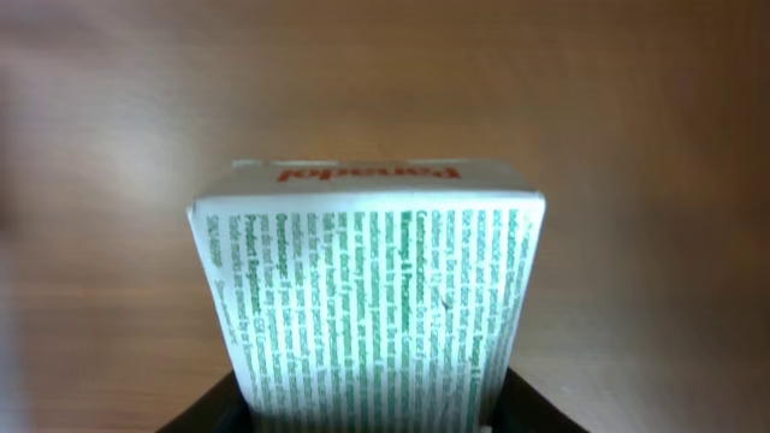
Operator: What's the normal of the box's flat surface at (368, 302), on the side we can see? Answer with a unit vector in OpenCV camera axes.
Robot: x=0.04, y=0.39, z=-0.92
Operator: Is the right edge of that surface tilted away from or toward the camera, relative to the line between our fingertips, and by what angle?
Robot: Away by 2°
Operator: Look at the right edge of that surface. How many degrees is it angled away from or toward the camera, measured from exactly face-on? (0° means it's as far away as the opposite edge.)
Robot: 0°
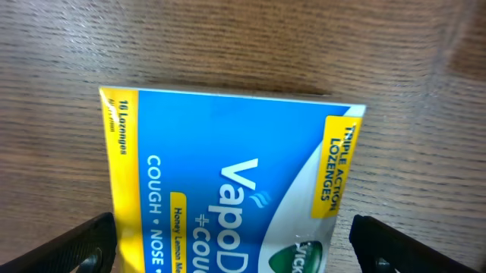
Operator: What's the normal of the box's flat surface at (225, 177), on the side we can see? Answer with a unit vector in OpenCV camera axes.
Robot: x=-0.02, y=0.27, z=-0.96
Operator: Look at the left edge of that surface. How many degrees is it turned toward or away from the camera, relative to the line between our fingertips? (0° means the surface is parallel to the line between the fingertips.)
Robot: Away by 1°
